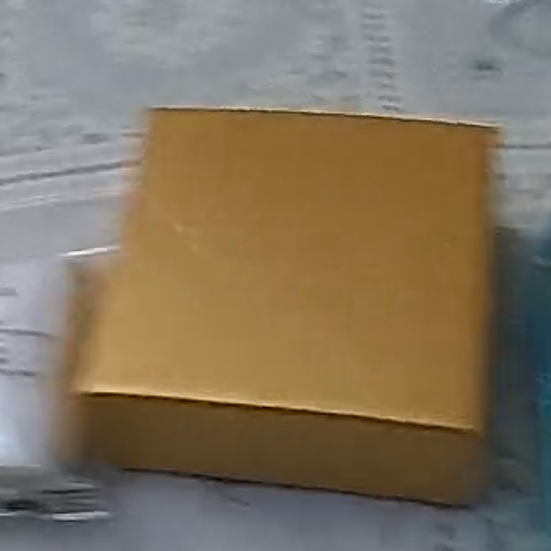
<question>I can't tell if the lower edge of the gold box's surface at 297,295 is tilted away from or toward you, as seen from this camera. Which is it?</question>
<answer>toward me</answer>
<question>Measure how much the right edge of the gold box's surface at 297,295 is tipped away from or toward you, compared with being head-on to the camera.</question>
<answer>6 degrees toward me</answer>
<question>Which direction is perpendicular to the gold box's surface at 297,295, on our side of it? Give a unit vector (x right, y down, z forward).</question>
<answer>x=-0.11, y=-0.58, z=-0.81</answer>
